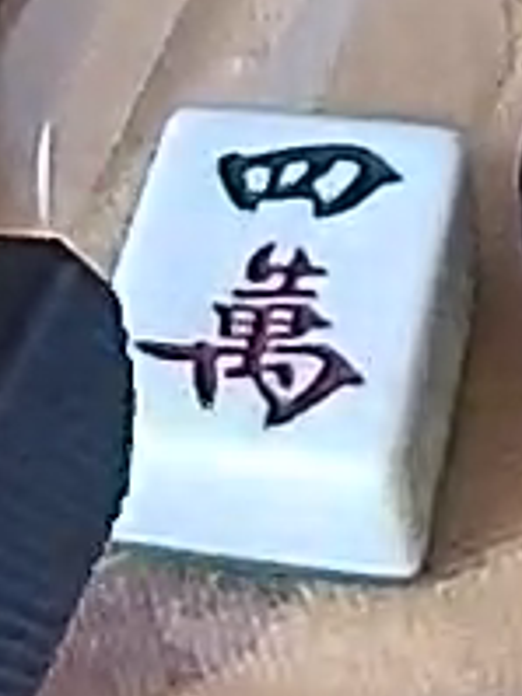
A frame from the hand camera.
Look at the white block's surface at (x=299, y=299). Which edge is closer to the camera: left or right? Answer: right
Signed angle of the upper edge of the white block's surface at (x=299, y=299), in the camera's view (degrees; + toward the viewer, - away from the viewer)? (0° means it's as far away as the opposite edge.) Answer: -38
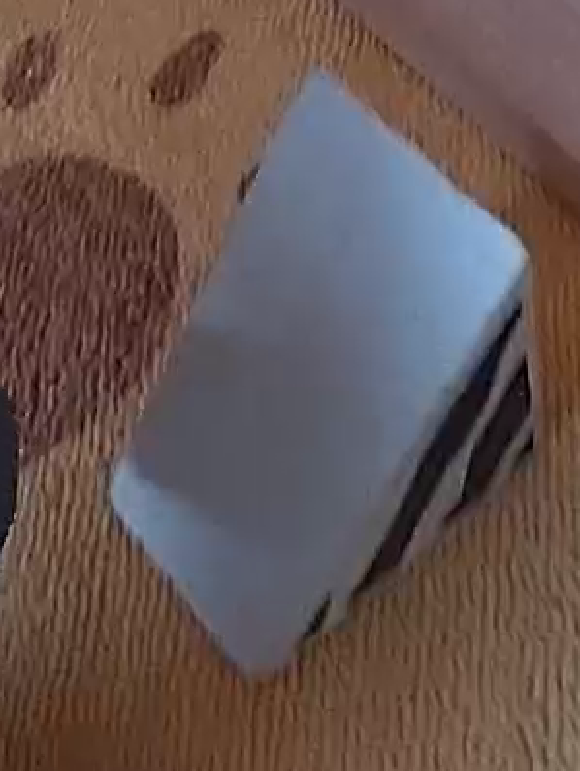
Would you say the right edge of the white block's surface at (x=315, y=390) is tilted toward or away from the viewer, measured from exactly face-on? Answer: toward
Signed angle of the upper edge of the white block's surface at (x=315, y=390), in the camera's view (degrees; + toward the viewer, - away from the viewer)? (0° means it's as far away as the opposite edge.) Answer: 13
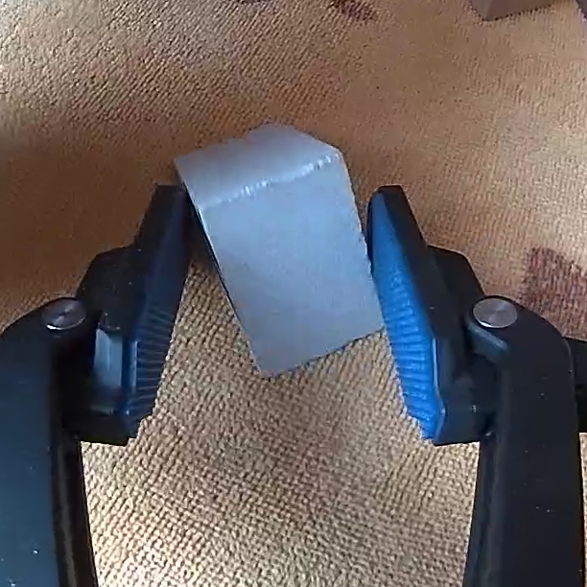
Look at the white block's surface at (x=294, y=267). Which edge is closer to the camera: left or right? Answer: left
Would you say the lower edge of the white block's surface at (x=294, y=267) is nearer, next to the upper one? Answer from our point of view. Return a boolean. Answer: false
